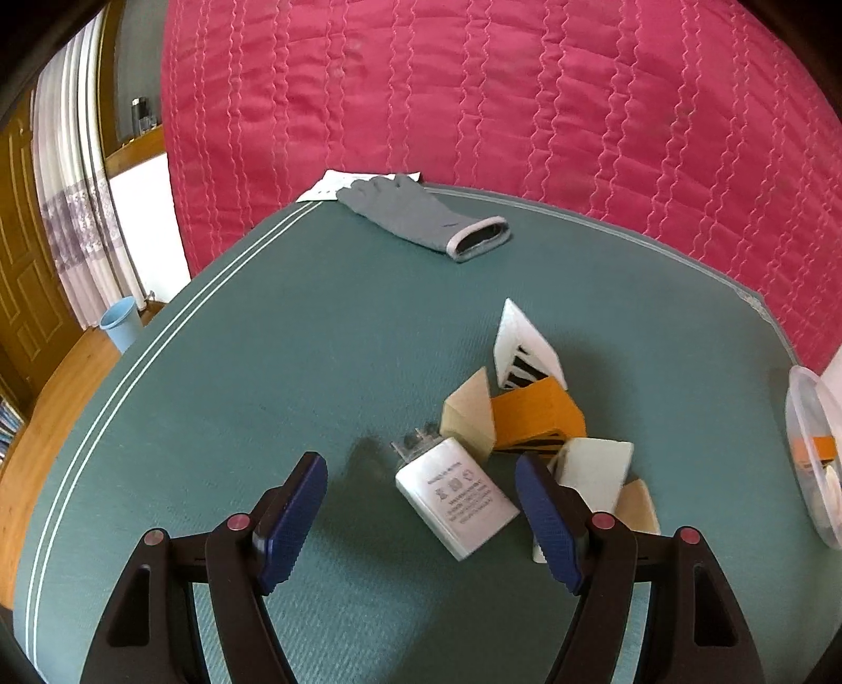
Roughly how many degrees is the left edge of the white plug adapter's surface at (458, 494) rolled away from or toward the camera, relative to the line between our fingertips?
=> toward by 2 deg
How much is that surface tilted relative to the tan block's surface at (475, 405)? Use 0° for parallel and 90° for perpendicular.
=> 3 deg
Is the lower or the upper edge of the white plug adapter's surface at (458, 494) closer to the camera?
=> lower
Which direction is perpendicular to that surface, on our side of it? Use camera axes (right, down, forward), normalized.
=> [0.05, -0.66, -0.75]
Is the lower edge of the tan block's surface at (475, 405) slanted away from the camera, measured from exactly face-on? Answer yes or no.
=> no
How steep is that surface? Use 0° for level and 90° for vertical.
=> 2 deg
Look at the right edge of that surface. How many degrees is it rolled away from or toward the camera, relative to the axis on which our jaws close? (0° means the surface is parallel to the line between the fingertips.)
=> away by 1 deg
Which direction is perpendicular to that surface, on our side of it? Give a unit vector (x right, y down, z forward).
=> [0.03, -0.69, -0.73]
